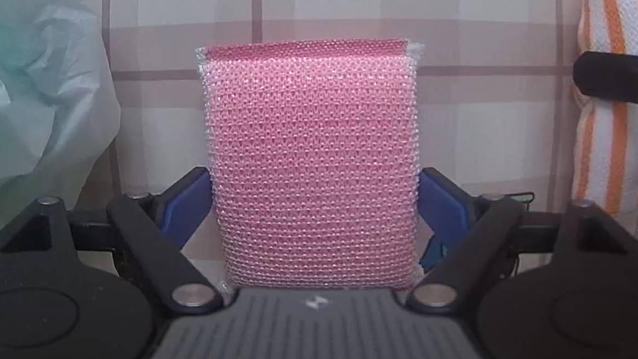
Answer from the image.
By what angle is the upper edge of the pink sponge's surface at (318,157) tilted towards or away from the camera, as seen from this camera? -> towards by 11°
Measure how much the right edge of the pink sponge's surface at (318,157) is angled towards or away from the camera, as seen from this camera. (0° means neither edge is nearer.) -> towards by 3°
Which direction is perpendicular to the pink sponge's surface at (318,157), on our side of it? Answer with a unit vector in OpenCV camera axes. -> x=-0.05, y=0.24, z=-0.97
